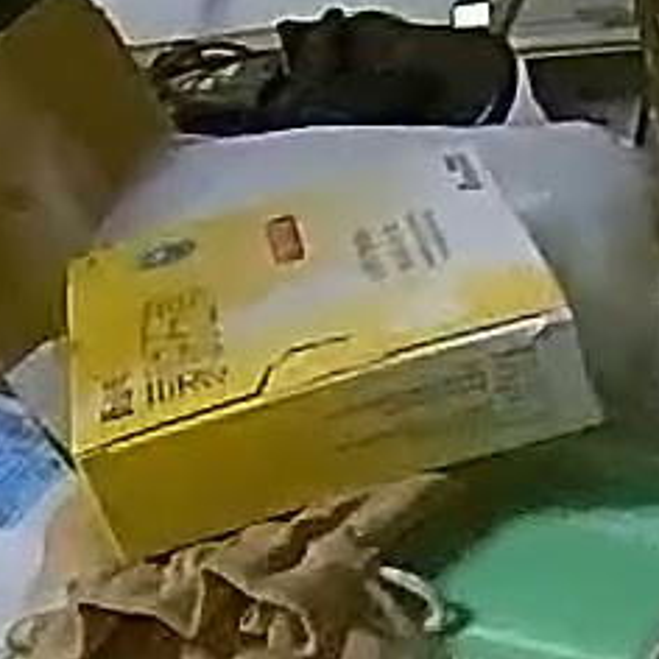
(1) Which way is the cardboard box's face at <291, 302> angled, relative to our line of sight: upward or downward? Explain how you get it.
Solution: Normal (right, down, forward): [-0.28, -0.86, -0.42]
Result: Up.
